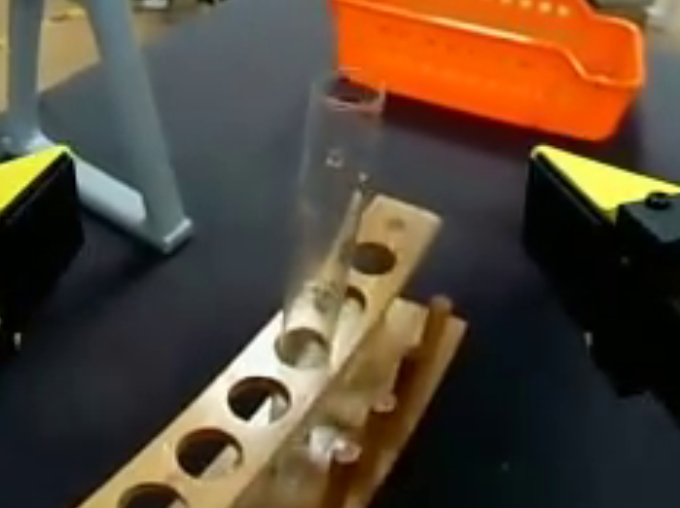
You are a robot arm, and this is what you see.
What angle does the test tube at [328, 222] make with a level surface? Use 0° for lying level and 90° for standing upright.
88 deg.
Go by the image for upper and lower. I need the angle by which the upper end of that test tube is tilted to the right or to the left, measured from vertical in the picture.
9 deg to the right.
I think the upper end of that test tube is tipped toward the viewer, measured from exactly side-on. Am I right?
Yes.
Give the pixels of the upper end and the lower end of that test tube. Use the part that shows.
[349, 75] and [305, 368]
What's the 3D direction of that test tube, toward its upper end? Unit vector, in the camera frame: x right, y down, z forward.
x=0.11, y=-0.66, z=-0.74
